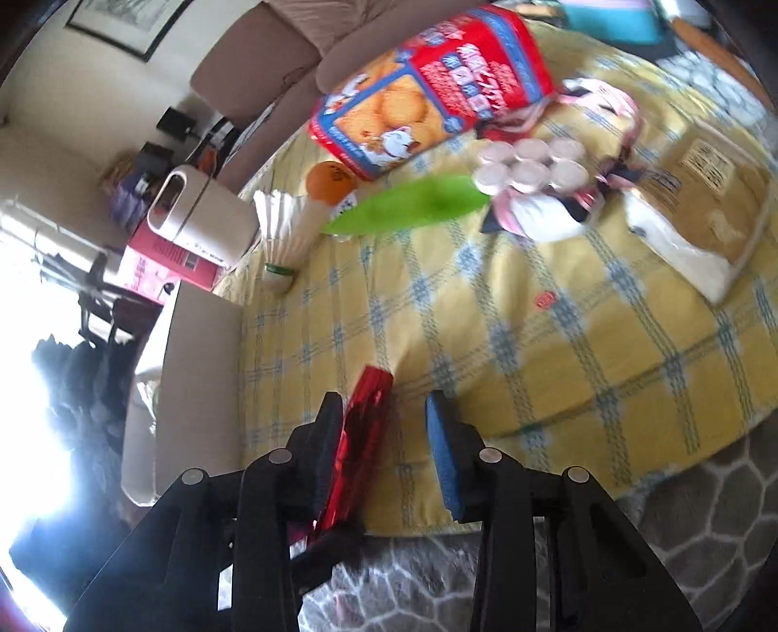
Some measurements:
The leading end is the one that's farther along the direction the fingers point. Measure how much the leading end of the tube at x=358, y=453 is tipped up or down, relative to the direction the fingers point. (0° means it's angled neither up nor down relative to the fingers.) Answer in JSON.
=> {"direction": "up", "degrees": 58}
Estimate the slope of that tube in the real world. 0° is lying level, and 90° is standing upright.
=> 2 degrees
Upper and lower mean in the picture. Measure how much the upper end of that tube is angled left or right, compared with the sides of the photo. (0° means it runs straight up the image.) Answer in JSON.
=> {"direction": "right", "degrees": 14}
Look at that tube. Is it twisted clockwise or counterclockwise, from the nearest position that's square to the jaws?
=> Clockwise
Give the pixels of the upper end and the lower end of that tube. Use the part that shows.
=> x=380, y=368 and x=337, y=538
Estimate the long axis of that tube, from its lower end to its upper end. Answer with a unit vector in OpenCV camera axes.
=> [0.23, -0.92, 0.31]
